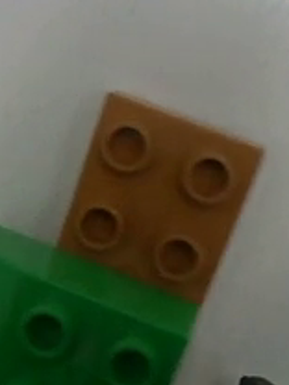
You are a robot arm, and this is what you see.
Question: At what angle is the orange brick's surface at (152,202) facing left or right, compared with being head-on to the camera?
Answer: left by 3°

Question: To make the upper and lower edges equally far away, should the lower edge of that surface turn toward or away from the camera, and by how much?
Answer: turn it toward the camera by 6°

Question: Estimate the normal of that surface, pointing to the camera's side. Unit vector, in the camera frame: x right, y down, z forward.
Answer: (-0.07, 0.09, -0.99)

